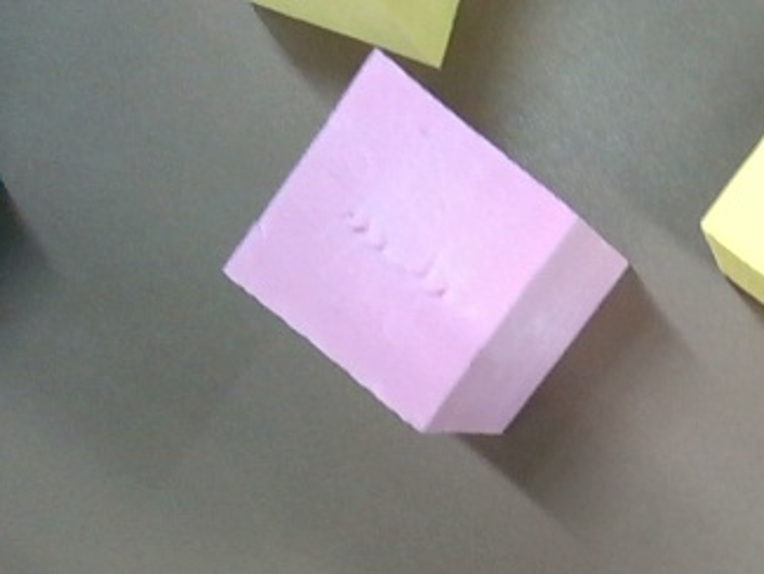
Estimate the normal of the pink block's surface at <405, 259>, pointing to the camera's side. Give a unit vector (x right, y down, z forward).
[-0.42, -0.15, -0.90]
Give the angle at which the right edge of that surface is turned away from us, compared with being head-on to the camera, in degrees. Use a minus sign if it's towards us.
-24
